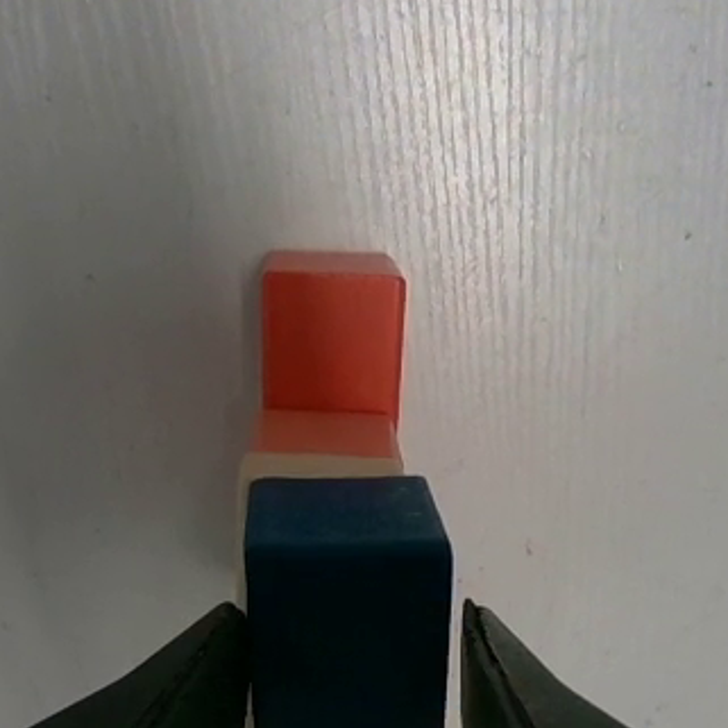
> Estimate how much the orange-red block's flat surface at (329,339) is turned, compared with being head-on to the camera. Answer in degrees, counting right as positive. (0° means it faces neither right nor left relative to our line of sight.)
0
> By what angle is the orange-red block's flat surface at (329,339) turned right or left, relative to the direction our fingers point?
right by 5 deg
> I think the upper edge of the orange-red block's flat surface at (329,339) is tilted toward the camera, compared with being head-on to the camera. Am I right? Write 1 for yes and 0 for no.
1
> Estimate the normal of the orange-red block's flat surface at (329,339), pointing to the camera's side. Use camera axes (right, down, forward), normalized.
x=0.04, y=0.24, z=-0.97
